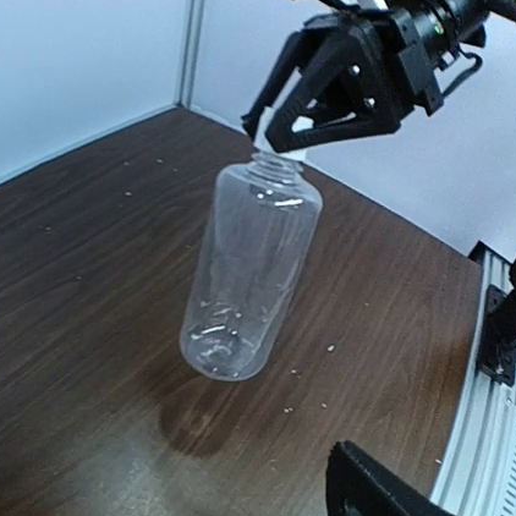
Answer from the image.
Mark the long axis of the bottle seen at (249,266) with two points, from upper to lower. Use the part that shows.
(277,152) and (216,379)
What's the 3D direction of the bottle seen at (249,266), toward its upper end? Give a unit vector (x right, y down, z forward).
x=0.24, y=-0.88, z=-0.41
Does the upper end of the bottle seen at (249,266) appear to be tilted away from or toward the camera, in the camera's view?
Toward the camera.
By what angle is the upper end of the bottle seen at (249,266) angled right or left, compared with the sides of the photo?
15 degrees right.
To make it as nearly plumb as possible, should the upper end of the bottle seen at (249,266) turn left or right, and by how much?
Turn it 4 degrees right.
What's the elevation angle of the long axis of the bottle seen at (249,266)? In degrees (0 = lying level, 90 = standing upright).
73 degrees.
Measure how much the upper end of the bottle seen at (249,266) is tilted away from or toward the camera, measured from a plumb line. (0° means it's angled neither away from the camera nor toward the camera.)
17 degrees away from the camera.
